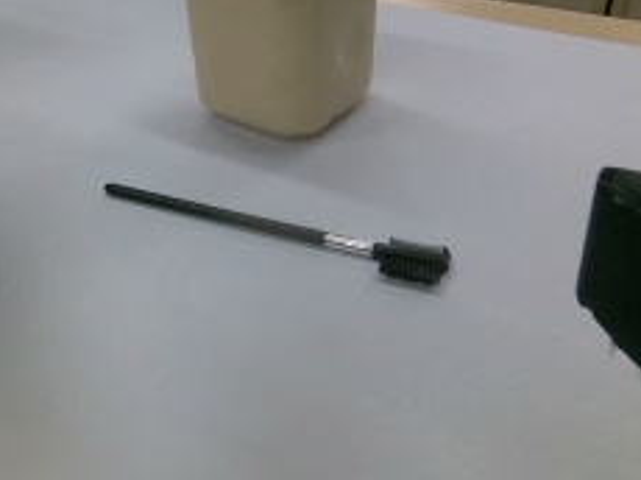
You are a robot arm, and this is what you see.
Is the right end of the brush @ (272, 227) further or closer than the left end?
closer
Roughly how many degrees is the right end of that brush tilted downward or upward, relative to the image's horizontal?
down by 13°
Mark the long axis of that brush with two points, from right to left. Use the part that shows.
(448, 269) and (104, 187)
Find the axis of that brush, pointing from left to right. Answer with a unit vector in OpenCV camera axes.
x=0.95, y=0.22, z=-0.24
